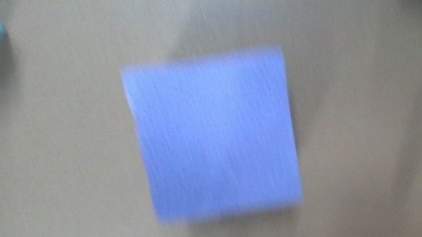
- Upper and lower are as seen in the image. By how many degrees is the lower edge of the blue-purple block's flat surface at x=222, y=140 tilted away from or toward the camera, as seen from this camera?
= 3 degrees away
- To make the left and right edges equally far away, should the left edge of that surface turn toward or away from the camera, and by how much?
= Turn it 2 degrees toward the camera
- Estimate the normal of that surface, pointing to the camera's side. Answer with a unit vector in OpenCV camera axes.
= (-0.06, 0.01, -1.00)
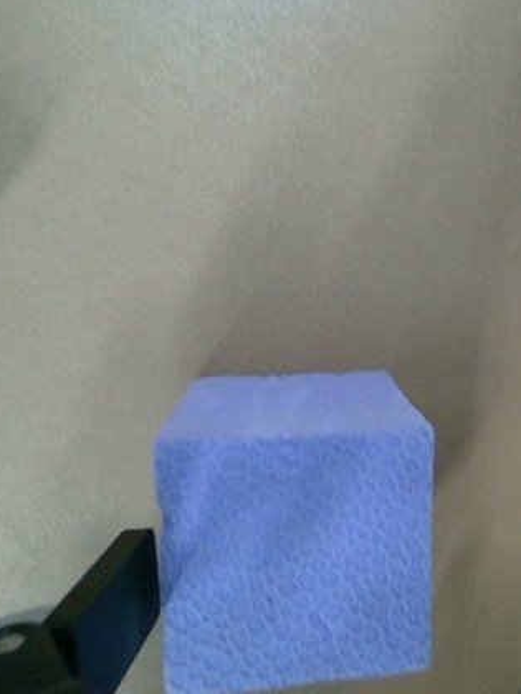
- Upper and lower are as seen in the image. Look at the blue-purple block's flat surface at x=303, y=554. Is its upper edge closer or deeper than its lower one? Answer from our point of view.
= Closer
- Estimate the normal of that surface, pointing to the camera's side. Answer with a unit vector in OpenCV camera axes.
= (-0.02, 0.15, -0.99)
